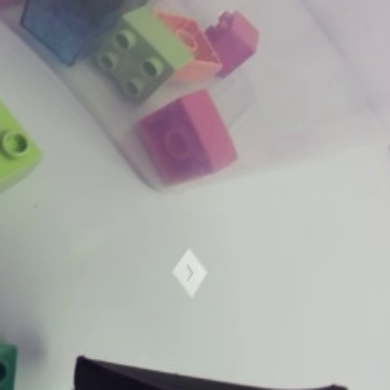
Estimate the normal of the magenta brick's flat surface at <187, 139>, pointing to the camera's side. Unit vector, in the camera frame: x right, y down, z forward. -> x=-0.56, y=0.58, z=-0.60
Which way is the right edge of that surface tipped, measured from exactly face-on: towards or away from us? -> Towards.
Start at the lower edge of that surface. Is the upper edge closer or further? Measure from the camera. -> Closer.
